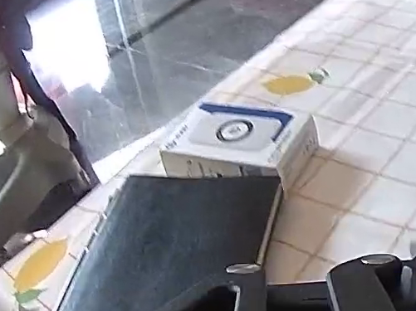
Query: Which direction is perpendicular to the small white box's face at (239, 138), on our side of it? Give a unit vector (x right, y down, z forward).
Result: (-0.24, -0.80, -0.54)
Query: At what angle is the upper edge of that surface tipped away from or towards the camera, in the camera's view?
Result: 57 deg away
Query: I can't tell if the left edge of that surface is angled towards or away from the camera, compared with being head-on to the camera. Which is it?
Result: Away
